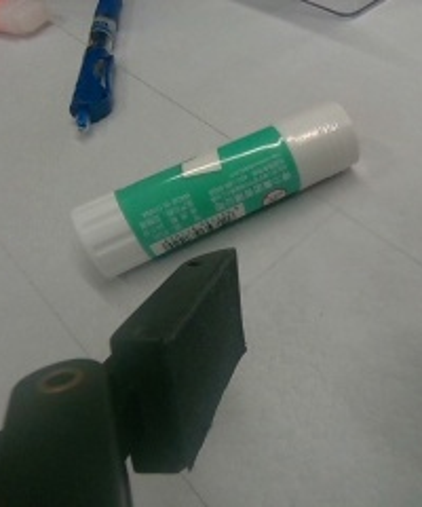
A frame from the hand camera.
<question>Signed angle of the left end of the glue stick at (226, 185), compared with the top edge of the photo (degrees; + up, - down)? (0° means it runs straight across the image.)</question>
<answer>-25</answer>
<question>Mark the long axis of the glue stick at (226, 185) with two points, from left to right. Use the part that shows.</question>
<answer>(84, 251) and (353, 127)</answer>
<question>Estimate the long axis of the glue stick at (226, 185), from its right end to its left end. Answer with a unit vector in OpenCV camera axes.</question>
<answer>x=-0.89, y=0.46, z=-0.02</answer>
